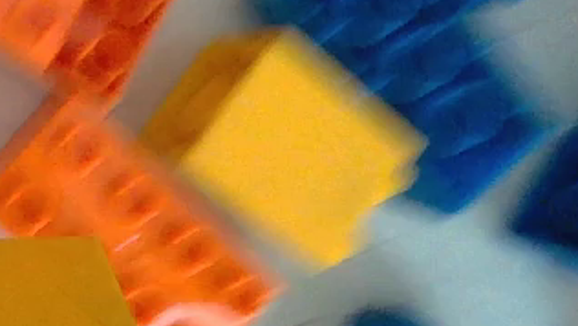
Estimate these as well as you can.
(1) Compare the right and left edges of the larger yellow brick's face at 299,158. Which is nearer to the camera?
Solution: The left edge
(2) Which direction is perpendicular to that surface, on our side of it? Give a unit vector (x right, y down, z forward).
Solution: (0.48, 0.14, -0.86)
